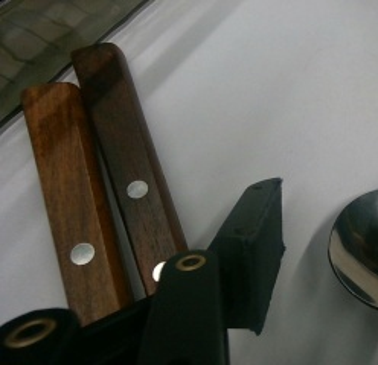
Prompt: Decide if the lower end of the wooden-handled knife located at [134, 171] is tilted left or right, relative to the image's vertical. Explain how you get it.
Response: Ends: lower [172, 285]; upper [92, 44]
Result: Right

